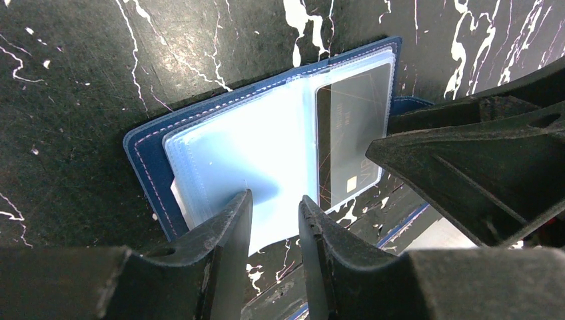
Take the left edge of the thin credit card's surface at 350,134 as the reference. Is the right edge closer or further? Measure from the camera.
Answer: further
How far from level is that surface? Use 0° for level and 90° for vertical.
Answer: 2 deg
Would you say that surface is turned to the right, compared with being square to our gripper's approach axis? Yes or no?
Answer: yes
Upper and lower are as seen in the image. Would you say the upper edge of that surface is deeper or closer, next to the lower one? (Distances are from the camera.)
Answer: closer
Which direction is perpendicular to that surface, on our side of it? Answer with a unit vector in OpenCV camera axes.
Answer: x=0.56, y=0.42, z=-0.71
